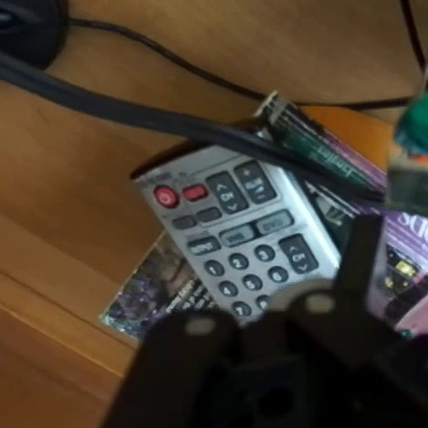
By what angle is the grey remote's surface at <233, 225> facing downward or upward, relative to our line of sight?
Down by 39°.
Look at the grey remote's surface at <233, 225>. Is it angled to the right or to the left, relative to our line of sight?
Left.
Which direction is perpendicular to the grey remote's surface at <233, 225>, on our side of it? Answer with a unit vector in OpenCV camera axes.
x=-0.37, y=0.58, z=-0.72
